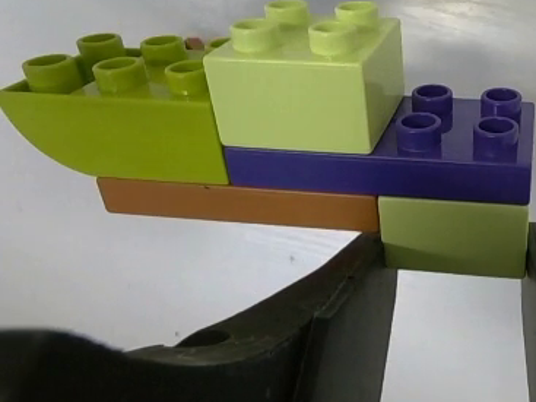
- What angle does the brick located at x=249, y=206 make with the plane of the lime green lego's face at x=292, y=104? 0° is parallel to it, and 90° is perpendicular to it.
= 1°
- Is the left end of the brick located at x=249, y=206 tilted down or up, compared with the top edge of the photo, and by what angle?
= Up by 4°
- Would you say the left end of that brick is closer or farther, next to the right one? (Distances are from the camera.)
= Farther
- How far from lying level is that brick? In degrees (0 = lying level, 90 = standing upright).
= 1°
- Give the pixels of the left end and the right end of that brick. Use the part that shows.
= x=96, y=196 and x=380, y=215
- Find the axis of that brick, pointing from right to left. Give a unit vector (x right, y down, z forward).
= x=-0.91, y=-0.07, z=0.42
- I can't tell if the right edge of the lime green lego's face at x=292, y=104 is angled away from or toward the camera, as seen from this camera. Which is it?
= Toward the camera
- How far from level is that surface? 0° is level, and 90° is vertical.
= 16°
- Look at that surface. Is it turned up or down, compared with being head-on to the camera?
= Down
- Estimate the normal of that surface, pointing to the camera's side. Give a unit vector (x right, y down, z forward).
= x=-0.38, y=0.54, z=-0.75
